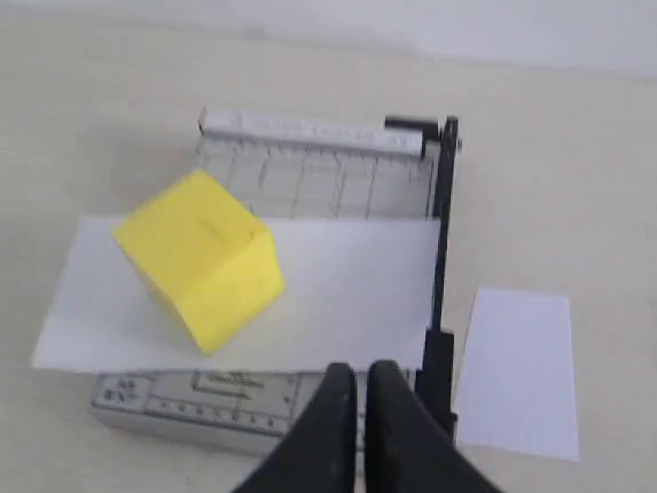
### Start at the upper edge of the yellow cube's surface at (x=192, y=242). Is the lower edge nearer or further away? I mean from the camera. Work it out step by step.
Normal (right, down, forward): [-0.09, -0.58, -0.81]
Result: Nearer.

